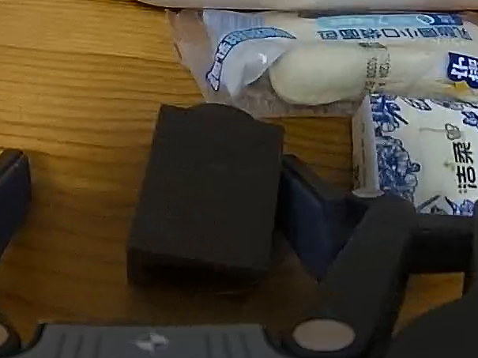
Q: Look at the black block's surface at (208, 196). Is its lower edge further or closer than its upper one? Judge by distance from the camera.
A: Closer
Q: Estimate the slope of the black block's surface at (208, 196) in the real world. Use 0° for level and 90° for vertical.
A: 4 deg
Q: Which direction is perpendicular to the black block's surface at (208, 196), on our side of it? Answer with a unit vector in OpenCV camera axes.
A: (0.09, -0.43, -0.90)
